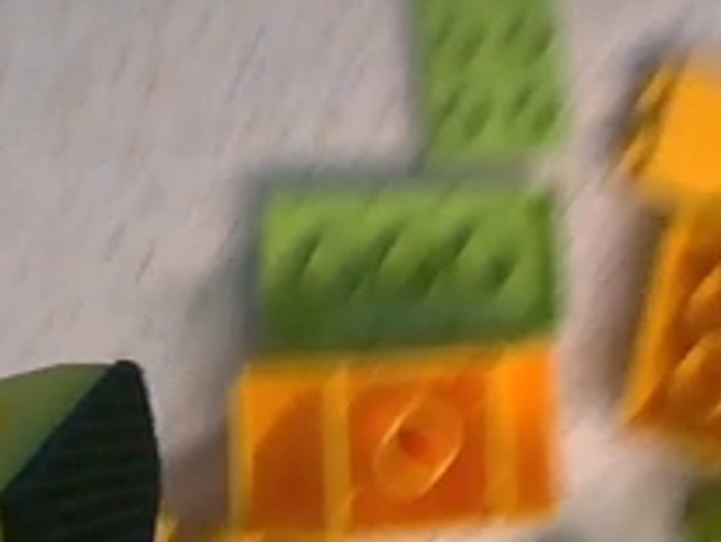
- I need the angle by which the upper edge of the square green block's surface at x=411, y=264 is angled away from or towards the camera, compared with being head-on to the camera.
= 0°
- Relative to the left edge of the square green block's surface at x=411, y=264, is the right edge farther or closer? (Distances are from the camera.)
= Farther
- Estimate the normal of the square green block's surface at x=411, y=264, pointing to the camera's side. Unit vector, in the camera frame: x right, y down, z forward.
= [0.18, 0.00, -0.98]
